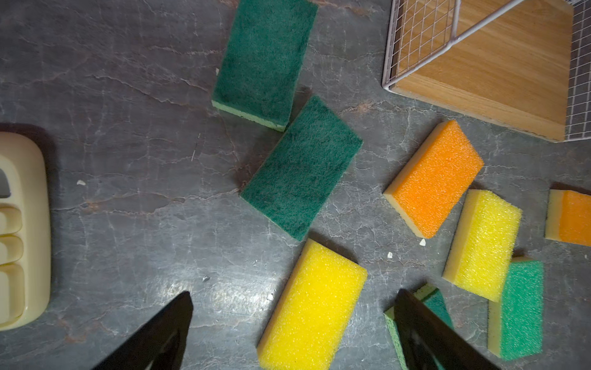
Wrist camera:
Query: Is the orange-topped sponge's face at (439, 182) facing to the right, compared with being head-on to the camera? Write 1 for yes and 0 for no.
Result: 1
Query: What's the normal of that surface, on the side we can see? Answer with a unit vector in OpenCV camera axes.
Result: x=0.26, y=0.02, z=-0.97
